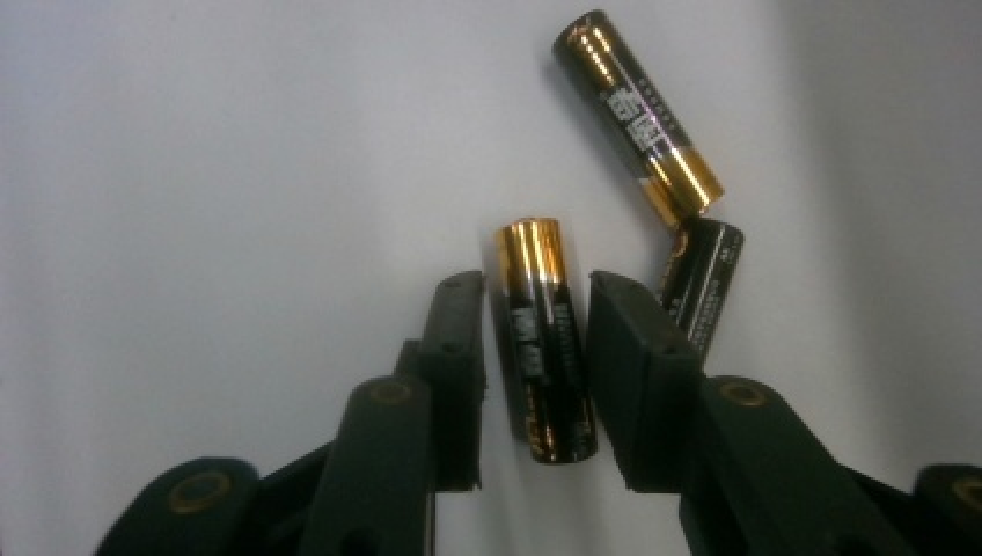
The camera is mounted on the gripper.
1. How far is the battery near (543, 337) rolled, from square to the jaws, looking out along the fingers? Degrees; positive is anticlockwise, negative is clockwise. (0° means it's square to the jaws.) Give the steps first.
Ends: upper (522, 219); lower (565, 463)
Axis, lower to upper (right, down, forward): (-0.17, -0.98, 0.02)
Fingers: (-0.01, -0.29, 0.96)
Result: 11
